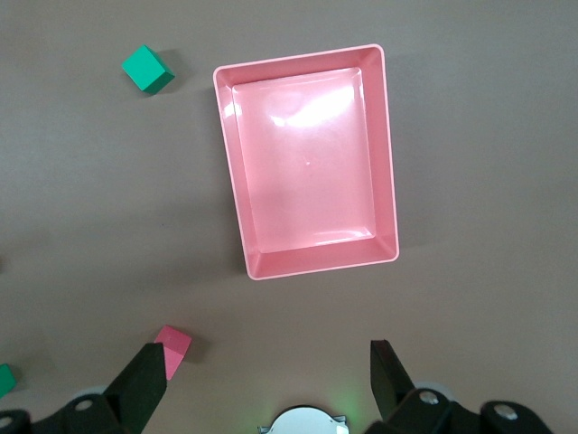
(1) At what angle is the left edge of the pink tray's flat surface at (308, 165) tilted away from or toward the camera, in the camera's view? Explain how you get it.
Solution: Normal (right, down, forward): x=0.00, y=0.23, z=-0.97
Result: toward the camera by 3°
